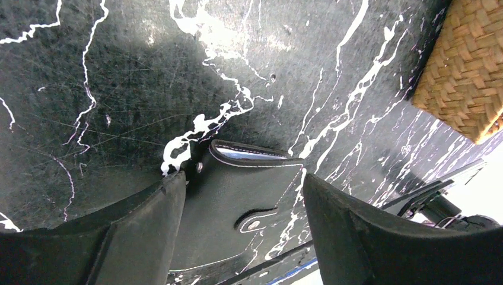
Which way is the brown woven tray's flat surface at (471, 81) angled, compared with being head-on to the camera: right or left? left
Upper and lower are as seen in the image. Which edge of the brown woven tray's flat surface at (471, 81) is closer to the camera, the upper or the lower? upper
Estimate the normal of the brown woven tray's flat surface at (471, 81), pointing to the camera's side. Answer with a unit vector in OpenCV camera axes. x=-0.85, y=0.48, z=-0.19
